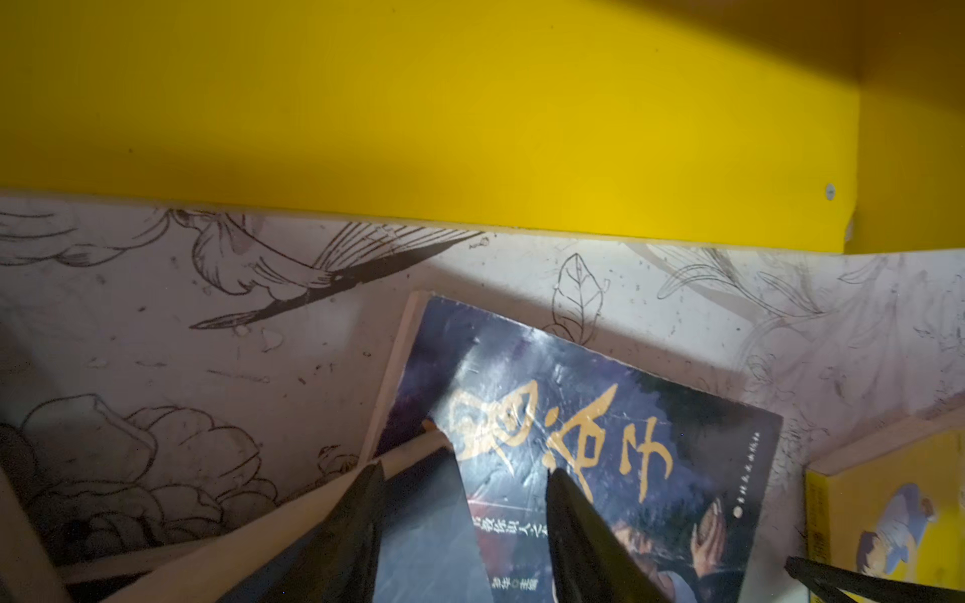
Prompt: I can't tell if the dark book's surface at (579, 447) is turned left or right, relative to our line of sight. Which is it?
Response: right

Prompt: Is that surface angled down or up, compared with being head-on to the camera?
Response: down

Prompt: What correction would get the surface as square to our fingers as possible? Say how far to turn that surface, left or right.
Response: turn it left by 19°

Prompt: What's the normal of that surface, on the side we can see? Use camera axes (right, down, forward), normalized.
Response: (0.36, 0.09, -0.93)

